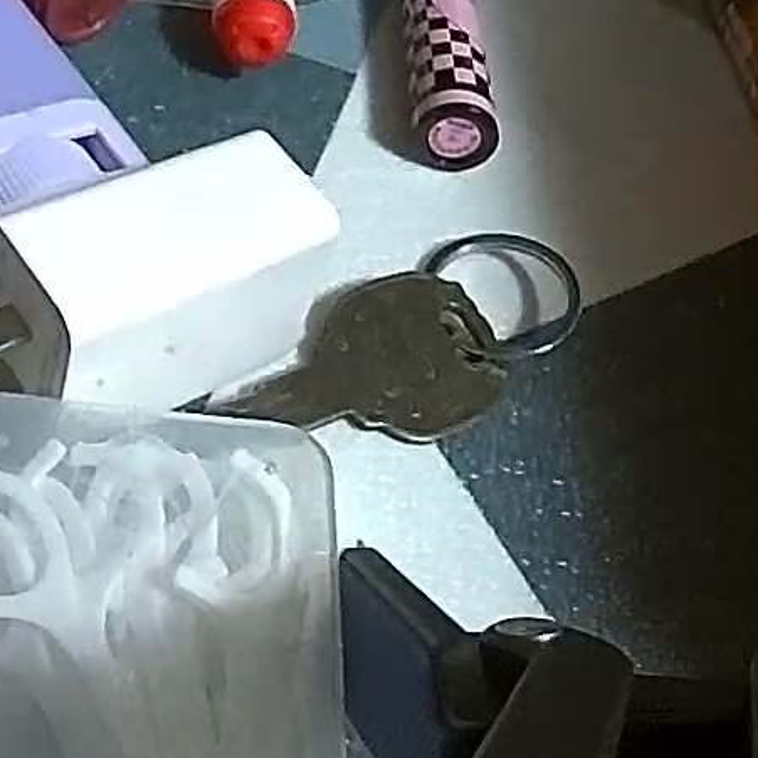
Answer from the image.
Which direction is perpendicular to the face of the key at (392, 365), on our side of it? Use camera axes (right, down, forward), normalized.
[0.31, -0.55, -0.78]
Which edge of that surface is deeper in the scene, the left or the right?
right
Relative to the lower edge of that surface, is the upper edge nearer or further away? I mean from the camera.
further away
